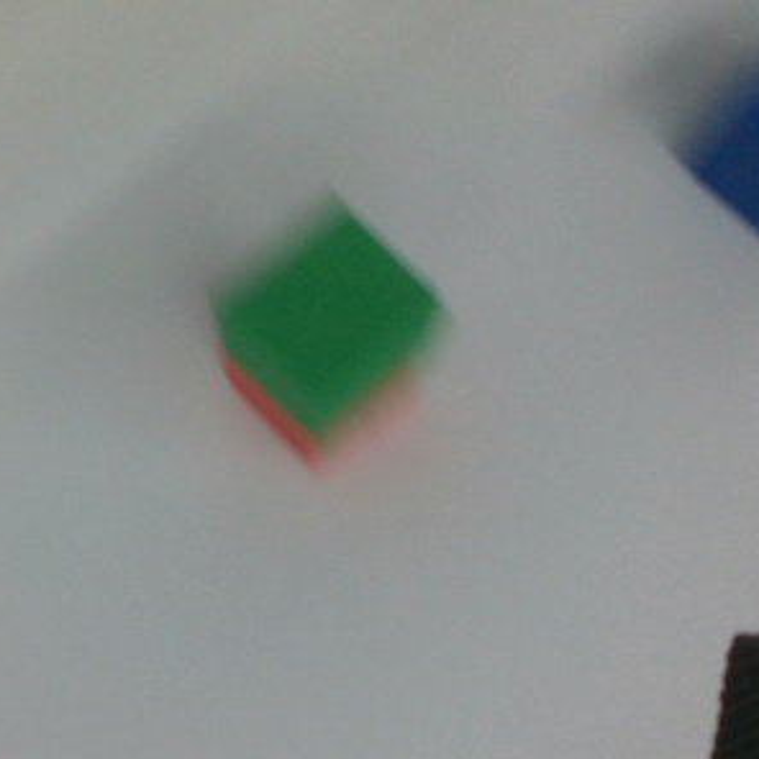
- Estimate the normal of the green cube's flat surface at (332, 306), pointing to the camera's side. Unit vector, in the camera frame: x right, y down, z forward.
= (0.05, -0.16, -0.99)
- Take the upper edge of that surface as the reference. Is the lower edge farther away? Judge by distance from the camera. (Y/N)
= N
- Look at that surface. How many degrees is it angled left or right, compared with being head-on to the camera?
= 1 deg right
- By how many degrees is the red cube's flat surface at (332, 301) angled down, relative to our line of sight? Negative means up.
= -13
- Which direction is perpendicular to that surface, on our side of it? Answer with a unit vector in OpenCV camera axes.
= (0.05, -0.16, -0.99)
